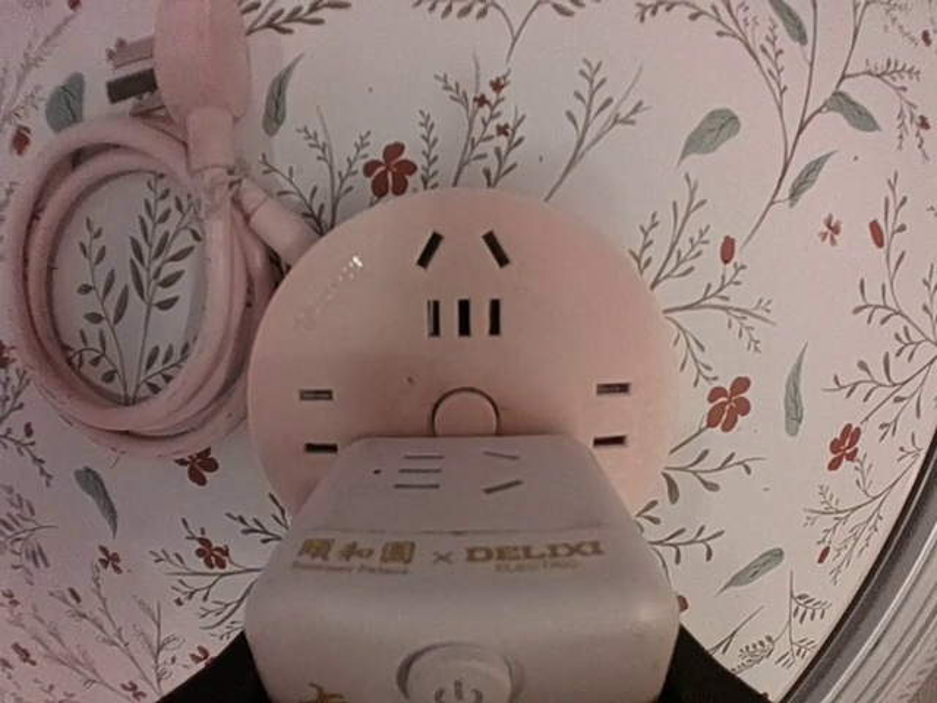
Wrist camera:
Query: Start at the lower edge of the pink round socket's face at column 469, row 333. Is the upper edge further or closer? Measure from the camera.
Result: Closer.
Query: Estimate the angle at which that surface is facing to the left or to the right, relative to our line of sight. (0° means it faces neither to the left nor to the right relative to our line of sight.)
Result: 2° right.
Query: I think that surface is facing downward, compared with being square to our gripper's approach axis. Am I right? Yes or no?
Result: No.
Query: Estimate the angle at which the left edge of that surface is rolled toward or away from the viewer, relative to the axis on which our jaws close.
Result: 1° toward.
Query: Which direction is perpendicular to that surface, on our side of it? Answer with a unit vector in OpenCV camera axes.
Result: x=0.02, y=0.18, z=-0.98
